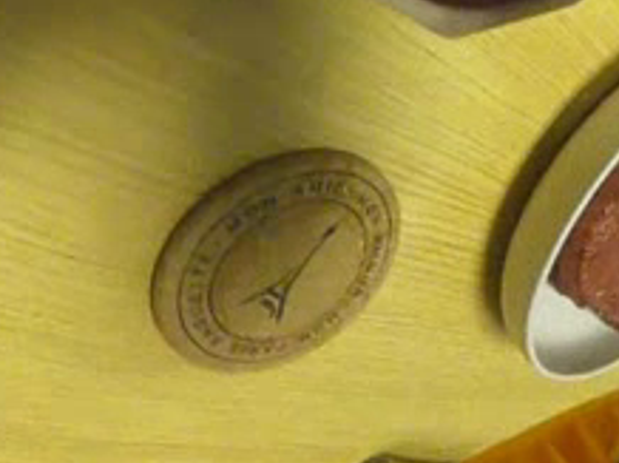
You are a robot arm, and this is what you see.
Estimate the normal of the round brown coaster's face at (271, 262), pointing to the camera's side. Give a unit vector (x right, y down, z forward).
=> x=0.56, y=0.51, z=-0.65
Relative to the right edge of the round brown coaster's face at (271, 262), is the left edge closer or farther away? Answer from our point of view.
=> closer
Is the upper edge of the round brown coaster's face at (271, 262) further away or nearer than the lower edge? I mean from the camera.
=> nearer
